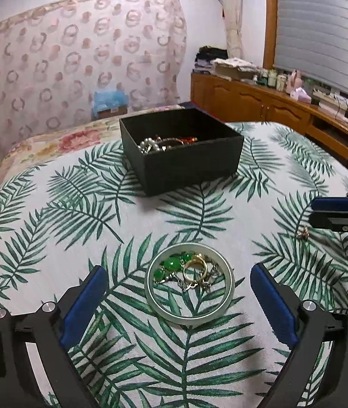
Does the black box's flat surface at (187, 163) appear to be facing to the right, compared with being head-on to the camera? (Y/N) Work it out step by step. Normal (right, down, forward): x=0.40, y=0.65, z=-0.64
Result: Y
